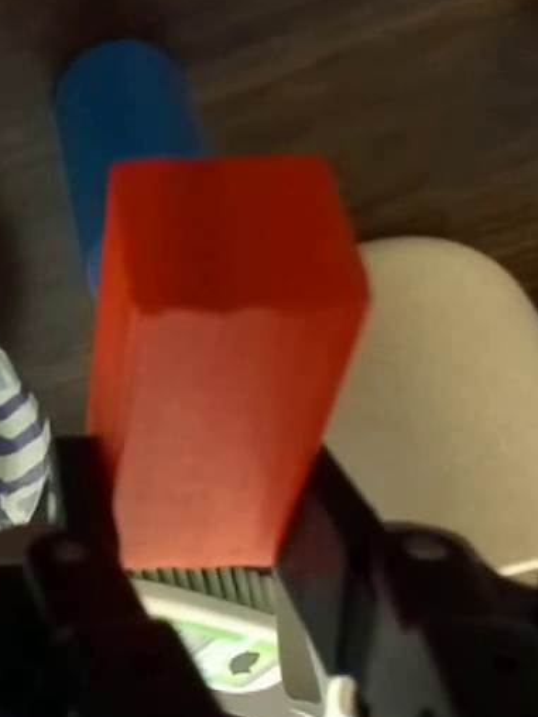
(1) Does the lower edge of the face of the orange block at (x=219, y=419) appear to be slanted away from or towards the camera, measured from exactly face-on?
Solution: away
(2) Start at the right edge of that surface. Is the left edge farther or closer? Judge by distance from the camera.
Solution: closer
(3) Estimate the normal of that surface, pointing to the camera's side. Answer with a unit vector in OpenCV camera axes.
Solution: (0.21, 0.69, -0.69)
